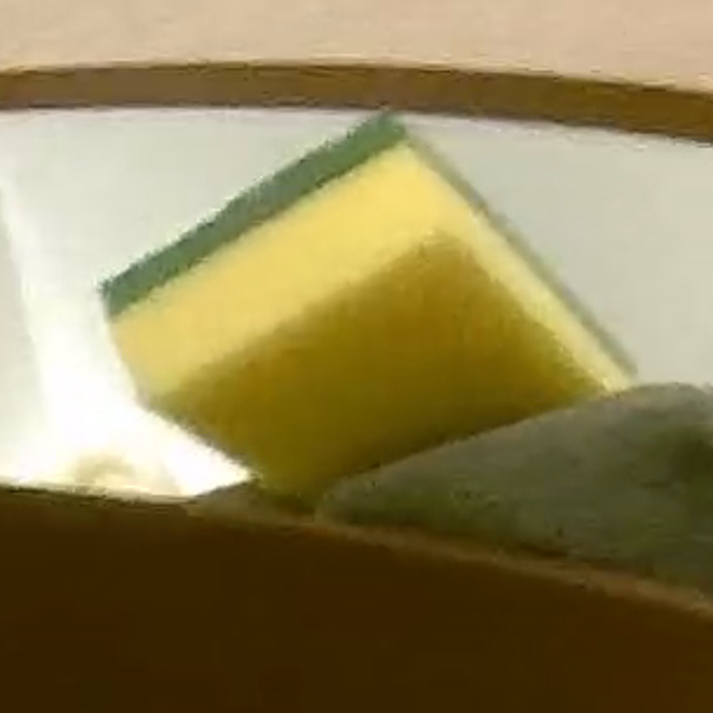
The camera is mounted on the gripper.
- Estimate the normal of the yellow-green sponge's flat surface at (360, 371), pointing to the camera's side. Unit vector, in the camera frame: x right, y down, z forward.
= [0.25, 0.67, -0.70]
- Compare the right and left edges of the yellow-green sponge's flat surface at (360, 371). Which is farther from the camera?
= right
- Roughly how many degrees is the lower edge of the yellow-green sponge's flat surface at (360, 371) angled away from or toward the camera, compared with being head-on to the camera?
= 44° away
